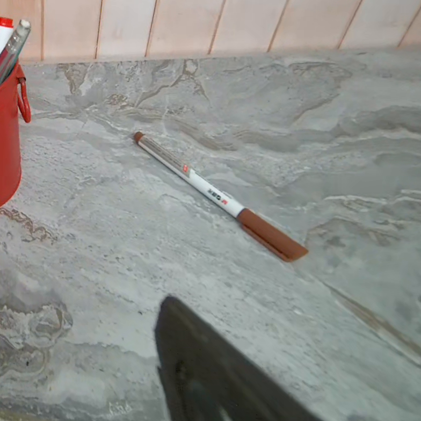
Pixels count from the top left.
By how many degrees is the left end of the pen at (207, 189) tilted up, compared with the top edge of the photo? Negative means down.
37
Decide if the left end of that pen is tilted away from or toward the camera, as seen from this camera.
Away from the camera
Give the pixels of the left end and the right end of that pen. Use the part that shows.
(134, 134) and (300, 260)
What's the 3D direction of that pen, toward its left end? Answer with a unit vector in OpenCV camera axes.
[-0.76, -0.62, 0.20]
